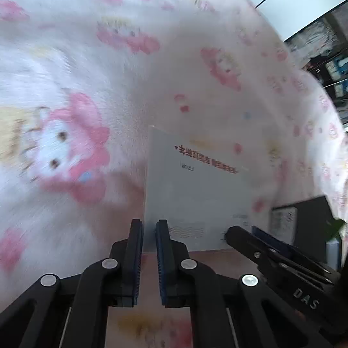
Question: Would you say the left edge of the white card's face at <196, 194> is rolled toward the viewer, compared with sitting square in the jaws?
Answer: Yes

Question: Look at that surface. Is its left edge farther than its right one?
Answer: No

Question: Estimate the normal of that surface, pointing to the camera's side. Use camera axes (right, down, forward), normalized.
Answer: [0.60, -0.16, -0.78]

